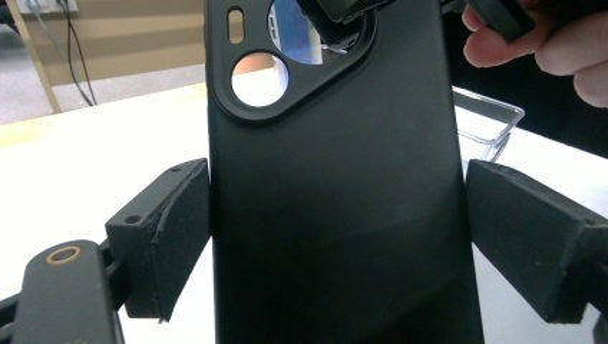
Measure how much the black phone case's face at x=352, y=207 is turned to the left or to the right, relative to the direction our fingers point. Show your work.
Normal (right, down, forward): [-0.02, -0.21, -0.98]
Fingers: [0.00, -0.30, 0.95]
Result: 1 degree left
